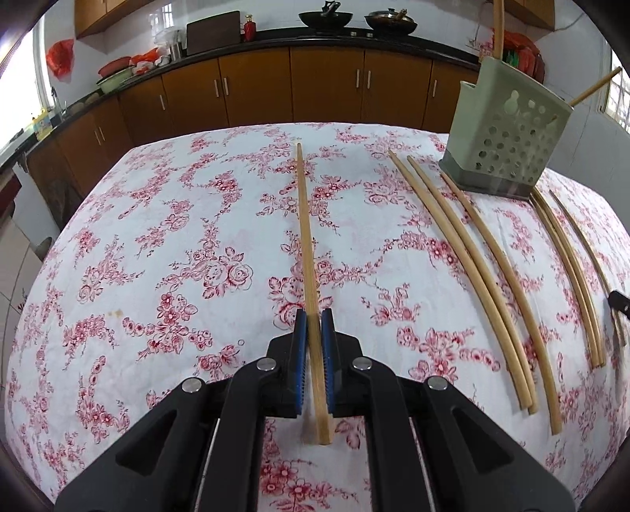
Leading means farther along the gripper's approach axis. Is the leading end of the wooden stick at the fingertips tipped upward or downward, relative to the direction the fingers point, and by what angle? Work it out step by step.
Ends: upper (298, 143); lower (324, 444)
Axis, lower to upper (right, down, forward): x=-0.08, y=-0.77, z=0.63
Fingers: x=-0.01, y=-0.26, z=0.96
Result: 35 deg up
